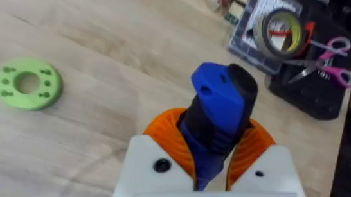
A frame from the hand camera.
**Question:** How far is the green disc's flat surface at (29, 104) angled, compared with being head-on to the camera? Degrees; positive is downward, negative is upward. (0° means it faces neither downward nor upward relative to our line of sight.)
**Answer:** -7

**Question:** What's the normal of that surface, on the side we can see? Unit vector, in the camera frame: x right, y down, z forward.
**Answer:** [0.19, -0.14, -0.97]

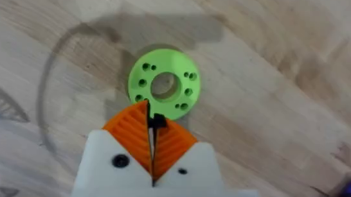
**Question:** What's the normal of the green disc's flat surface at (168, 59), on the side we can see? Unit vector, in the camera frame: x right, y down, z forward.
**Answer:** [0.24, 0.28, -0.93]

